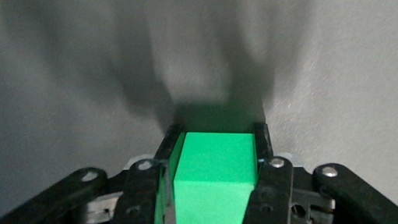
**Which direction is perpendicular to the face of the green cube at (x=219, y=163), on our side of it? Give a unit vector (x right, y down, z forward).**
[-0.02, -0.82, -0.57]

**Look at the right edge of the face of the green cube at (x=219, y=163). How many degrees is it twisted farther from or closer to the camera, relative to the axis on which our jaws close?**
Farther by 3°.

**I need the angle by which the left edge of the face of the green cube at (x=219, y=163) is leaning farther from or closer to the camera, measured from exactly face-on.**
0°.

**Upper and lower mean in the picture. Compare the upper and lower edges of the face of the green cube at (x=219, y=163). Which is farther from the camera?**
Upper.

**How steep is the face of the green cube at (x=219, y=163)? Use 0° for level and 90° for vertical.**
88°.

